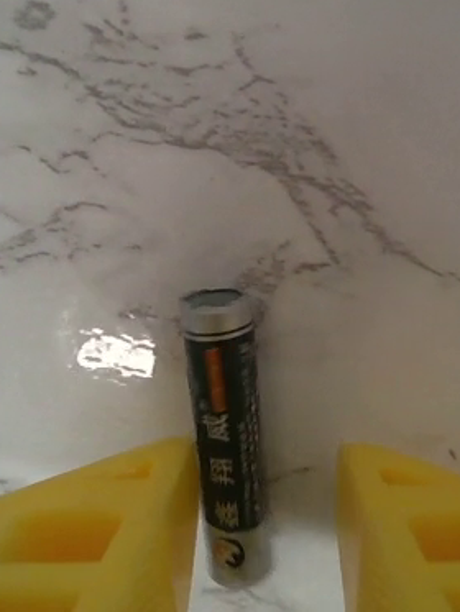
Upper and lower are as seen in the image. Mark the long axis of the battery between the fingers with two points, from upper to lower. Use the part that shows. (214, 288) and (239, 585)
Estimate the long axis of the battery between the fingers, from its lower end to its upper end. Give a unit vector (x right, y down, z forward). x=-0.08, y=-0.93, z=-0.35
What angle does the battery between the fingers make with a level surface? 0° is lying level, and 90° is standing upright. 1°
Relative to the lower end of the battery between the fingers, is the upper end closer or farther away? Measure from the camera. closer
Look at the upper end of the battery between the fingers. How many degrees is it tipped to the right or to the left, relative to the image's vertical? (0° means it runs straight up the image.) left by 5°
